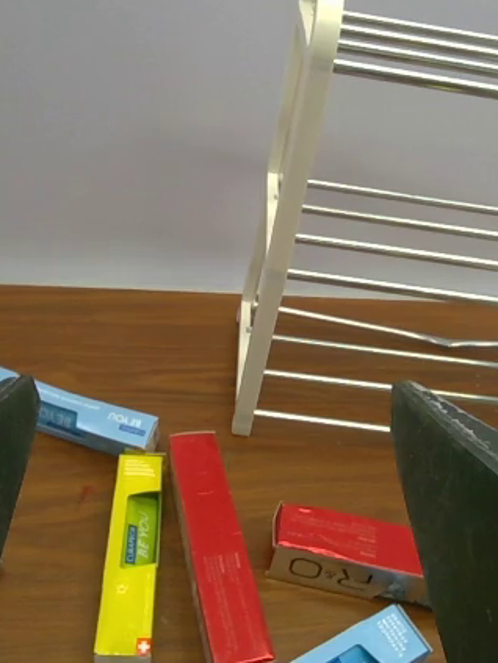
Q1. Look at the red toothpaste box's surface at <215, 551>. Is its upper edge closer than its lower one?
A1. No.

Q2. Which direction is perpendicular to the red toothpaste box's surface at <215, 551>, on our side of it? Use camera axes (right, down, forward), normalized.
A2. (0.11, -0.75, -0.65)

